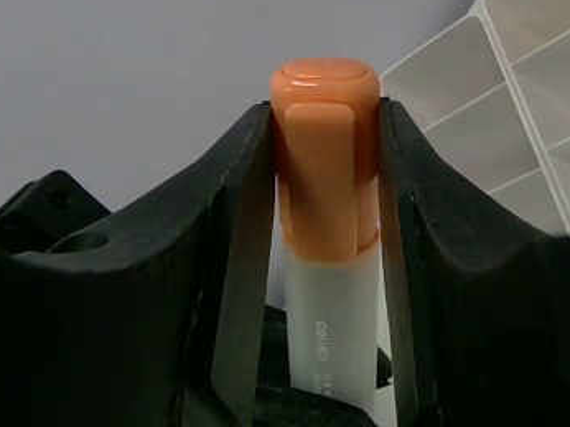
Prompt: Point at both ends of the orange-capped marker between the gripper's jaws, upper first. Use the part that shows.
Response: (324, 58) and (336, 411)

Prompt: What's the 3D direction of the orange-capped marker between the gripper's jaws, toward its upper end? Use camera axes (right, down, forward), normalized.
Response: (-0.06, -0.77, -0.64)

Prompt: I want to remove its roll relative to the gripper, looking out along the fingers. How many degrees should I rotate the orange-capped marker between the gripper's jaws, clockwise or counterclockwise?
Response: 0 degrees.

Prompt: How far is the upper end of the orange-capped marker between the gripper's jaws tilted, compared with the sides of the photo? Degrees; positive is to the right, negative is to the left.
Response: -2

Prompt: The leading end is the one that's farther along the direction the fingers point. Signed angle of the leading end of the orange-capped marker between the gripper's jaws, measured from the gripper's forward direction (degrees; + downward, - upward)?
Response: -65

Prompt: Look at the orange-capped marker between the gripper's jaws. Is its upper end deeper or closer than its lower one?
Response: Closer.

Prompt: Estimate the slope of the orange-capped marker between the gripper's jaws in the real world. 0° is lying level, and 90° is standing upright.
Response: 40 degrees.

